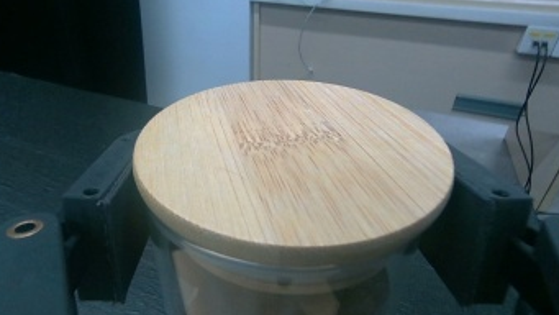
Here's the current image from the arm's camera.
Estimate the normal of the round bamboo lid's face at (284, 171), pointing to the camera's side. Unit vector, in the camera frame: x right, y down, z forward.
(0.07, -0.81, -0.58)
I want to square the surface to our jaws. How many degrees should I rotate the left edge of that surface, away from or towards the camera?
0 degrees
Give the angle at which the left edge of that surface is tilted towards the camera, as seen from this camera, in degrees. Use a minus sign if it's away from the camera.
7
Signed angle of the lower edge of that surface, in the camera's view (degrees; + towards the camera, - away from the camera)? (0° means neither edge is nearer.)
52
